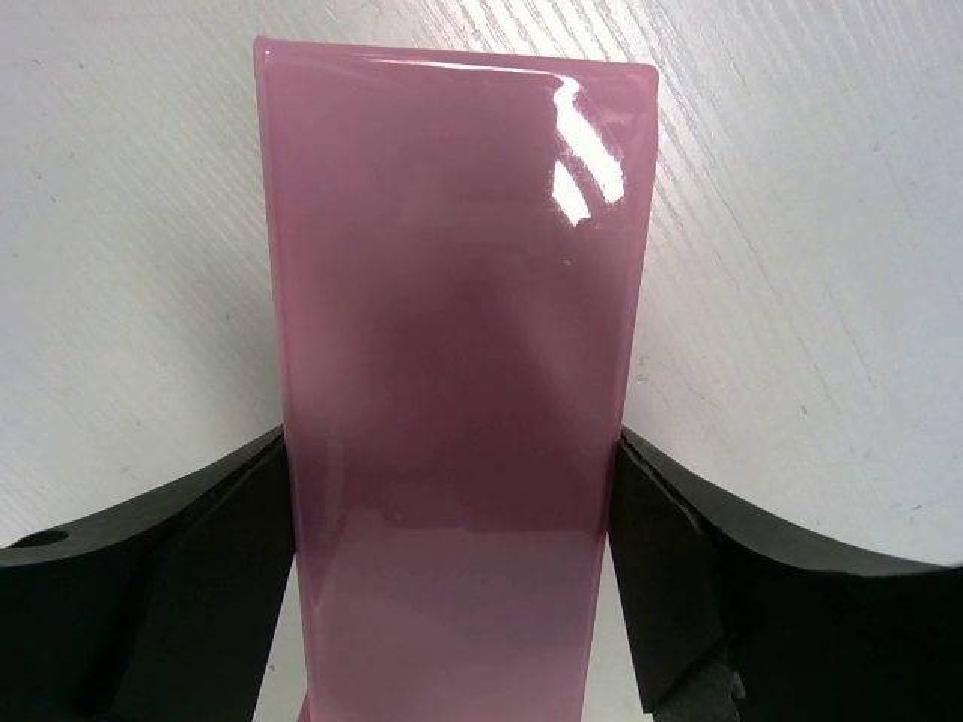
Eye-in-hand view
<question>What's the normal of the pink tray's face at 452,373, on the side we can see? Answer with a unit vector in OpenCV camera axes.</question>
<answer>x=0.05, y=0.33, z=-0.94</answer>
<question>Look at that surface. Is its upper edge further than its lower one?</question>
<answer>no</answer>
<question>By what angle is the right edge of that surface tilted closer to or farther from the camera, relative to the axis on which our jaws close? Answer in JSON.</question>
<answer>{"direction": "farther", "degrees": 3}</answer>
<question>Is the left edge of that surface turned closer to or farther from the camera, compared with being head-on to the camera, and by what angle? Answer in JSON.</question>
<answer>{"direction": "none", "degrees": 0}</answer>
